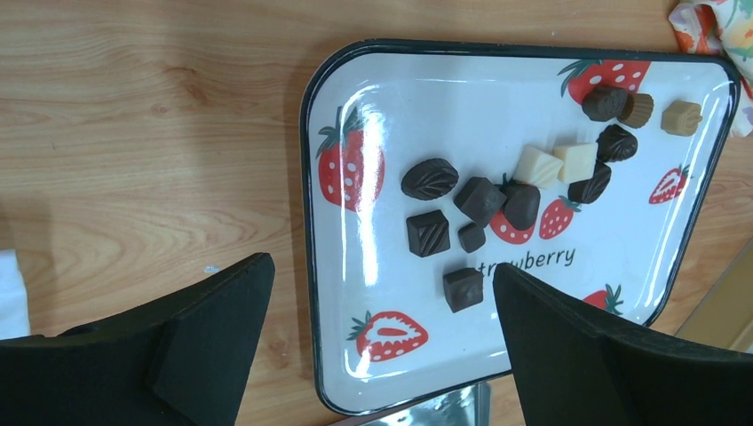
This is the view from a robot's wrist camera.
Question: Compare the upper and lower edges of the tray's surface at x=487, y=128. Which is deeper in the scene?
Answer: lower

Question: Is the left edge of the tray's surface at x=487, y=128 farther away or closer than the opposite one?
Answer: closer

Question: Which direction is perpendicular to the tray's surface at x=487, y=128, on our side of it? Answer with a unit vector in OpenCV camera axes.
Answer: x=0.32, y=0.36, z=-0.87

